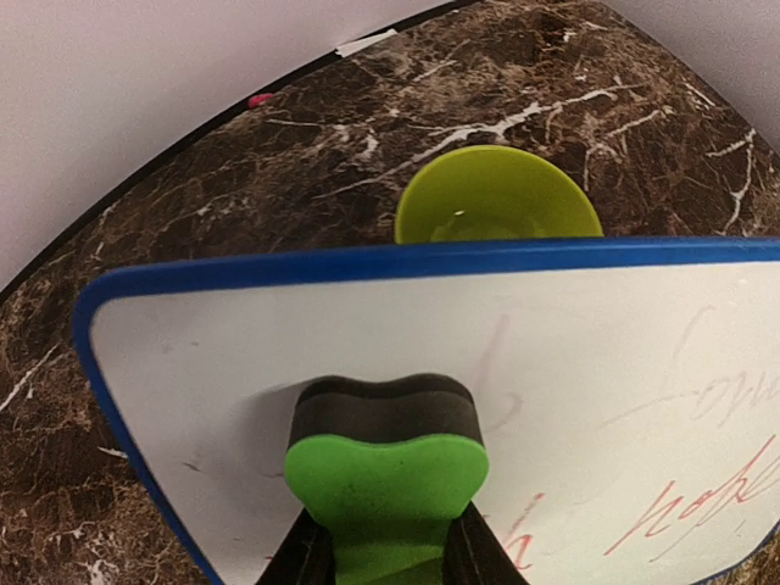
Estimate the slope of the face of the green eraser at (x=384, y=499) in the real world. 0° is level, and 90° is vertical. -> 37 deg
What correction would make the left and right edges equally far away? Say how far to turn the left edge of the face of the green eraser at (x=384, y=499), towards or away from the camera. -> turn it away from the camera by 2 deg
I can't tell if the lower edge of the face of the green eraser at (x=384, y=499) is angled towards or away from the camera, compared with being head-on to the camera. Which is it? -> away from the camera
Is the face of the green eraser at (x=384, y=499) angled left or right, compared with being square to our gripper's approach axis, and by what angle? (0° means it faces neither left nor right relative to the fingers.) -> right by 1 deg
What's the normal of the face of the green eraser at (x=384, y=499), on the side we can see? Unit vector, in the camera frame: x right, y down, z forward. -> x=0.04, y=0.30, z=-0.95
